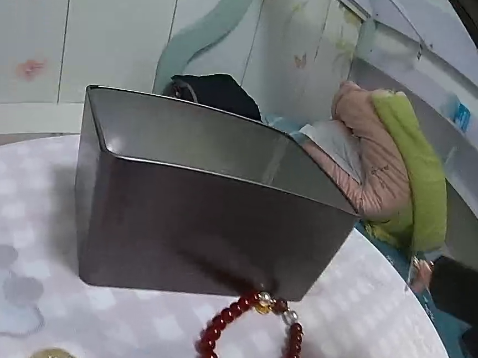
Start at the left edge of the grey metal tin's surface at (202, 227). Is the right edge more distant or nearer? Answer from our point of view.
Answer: More distant.
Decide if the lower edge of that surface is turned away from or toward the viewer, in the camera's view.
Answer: Away.
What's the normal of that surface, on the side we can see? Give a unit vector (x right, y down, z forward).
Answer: (0.37, 0.53, -0.76)
